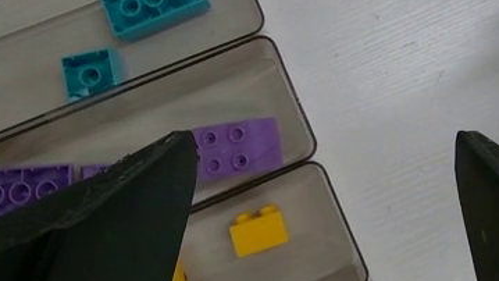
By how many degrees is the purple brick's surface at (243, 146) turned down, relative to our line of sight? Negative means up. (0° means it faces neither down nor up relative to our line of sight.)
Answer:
-5
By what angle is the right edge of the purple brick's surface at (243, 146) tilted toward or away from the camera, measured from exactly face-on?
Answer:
3° toward the camera
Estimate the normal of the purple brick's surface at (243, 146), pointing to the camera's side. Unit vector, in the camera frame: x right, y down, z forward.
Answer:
[-0.05, -0.09, -0.99]
